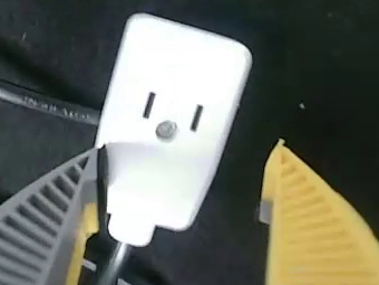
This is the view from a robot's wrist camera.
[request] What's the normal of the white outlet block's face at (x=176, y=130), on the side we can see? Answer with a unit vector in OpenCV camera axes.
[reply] [0.01, 0.37, -0.93]
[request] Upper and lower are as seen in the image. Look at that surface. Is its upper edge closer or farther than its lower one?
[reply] Closer.
